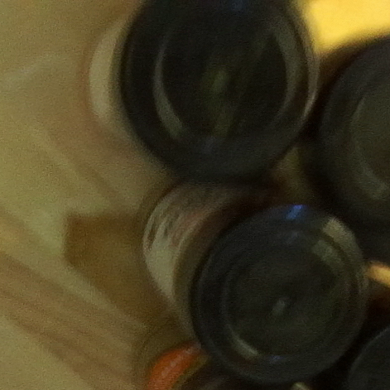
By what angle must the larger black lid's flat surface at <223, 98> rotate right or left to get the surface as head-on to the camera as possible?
Turn it left by 12 deg
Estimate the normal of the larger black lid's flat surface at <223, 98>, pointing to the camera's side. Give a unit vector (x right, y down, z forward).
[0.18, 0.04, -0.98]
